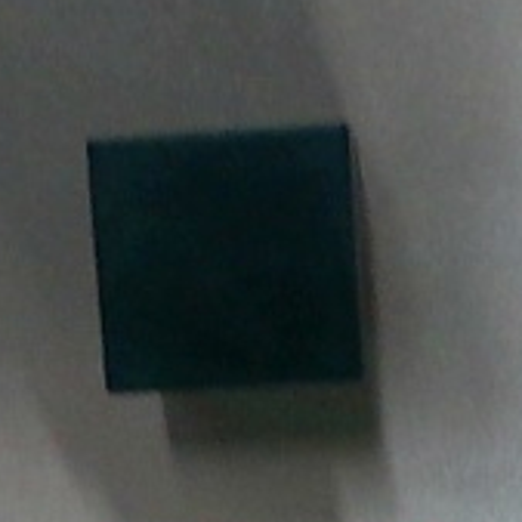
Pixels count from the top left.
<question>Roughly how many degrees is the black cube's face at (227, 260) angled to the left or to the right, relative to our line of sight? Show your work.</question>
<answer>Normal (right, down, forward): [-0.05, 0.09, -0.99]
Result: To the left by 5°.</answer>
